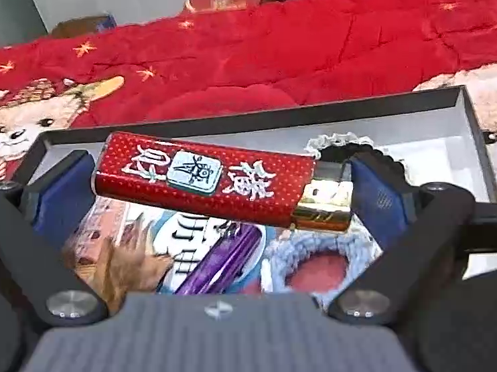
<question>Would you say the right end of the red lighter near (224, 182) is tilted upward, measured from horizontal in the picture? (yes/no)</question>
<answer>No</answer>
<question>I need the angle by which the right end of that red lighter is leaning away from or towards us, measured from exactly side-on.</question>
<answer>Towards us by 8 degrees</answer>
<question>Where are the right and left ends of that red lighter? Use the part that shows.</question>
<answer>(353, 200) and (97, 158)</answer>
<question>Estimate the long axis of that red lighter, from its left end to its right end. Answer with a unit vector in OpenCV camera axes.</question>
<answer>[0.98, 0.16, -0.08]</answer>
